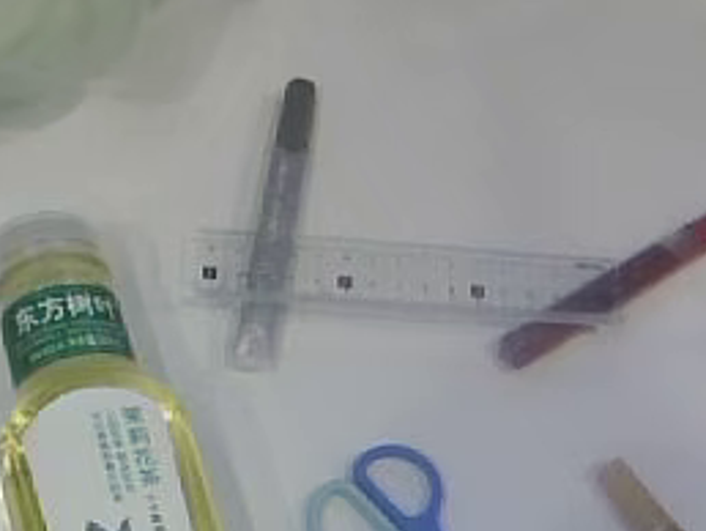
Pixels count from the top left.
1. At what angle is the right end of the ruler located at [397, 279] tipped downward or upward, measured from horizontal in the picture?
down by 4°
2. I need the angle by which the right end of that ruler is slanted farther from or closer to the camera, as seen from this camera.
farther by 9°
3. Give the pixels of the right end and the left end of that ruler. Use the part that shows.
[611, 294] and [184, 263]
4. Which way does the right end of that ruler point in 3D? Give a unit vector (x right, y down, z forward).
(0.99, 0.07, 0.12)
